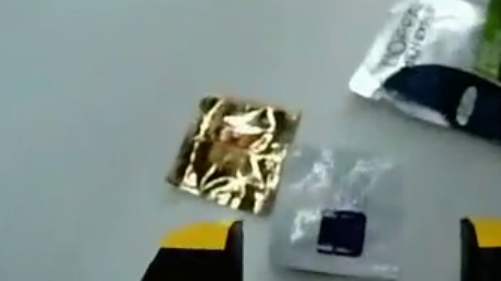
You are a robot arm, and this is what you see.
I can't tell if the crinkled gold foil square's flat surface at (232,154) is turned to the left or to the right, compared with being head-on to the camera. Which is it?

To the left.

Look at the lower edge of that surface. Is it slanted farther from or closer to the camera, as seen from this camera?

Closer to the camera.

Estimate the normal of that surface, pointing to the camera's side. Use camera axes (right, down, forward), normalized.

(-0.31, -0.38, -0.87)

